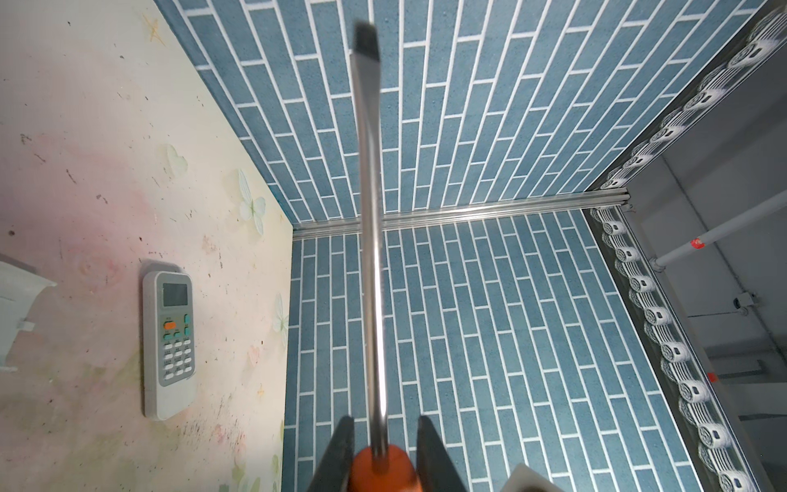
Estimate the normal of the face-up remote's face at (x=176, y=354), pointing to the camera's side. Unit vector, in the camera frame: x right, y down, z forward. (0.99, -0.09, 0.05)
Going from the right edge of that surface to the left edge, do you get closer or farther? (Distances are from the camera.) closer
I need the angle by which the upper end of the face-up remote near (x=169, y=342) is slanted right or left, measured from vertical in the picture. 1 deg left
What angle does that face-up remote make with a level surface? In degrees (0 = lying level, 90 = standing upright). 1 deg
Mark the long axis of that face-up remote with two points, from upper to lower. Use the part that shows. (x=168, y=271) and (x=170, y=417)
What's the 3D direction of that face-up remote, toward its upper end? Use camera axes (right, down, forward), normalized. (-0.09, -0.98, 0.16)
